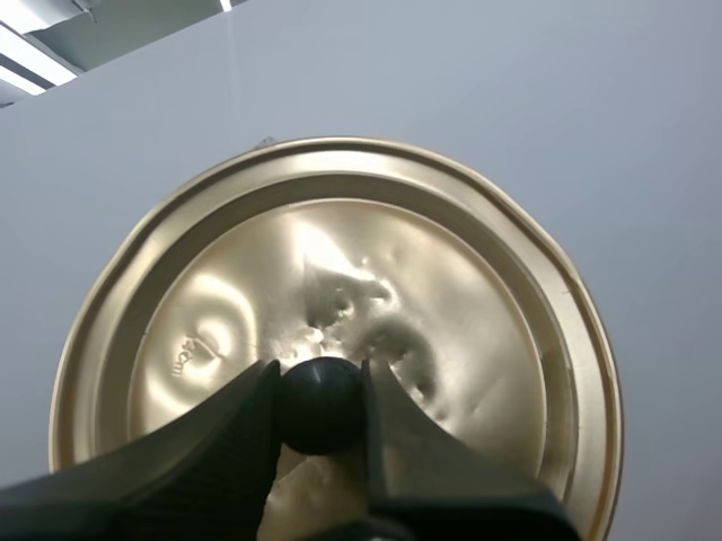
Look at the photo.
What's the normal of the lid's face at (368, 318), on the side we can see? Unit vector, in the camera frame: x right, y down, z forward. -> [-0.05, -0.19, -0.98]
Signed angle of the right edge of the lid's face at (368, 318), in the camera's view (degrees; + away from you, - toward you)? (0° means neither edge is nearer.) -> -2
